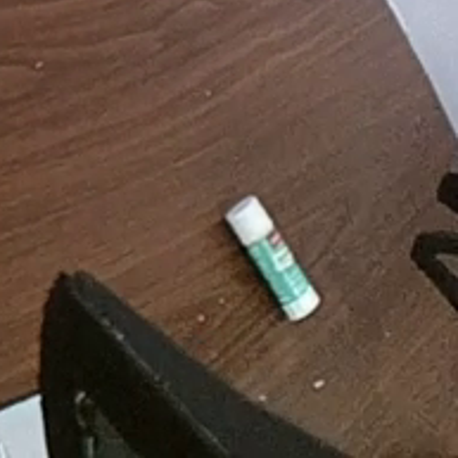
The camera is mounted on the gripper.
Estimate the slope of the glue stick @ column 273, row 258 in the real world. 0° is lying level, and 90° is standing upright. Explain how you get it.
Ends: upper column 238, row 203; lower column 306, row 314
Axis, lower to upper (right, down, forward): [-0.55, -0.81, -0.22]
Up: [0.71, -0.29, -0.64]
Result: 0 degrees

